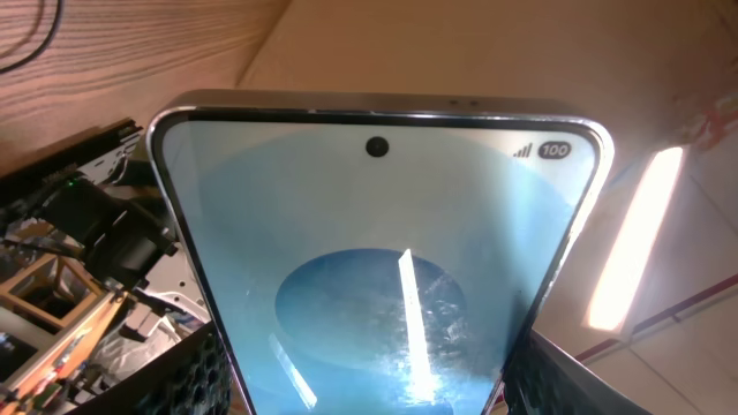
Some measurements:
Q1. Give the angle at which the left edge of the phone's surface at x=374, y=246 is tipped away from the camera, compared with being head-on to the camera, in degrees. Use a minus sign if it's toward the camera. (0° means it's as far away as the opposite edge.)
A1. 1

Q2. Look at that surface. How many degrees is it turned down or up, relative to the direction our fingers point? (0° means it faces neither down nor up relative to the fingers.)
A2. 5° down.

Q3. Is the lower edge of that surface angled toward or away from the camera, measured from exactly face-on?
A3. Away.

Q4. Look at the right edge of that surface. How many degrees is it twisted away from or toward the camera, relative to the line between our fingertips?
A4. 1° toward.

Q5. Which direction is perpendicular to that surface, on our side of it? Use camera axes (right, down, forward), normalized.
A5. x=-0.02, y=0.51, z=-0.86

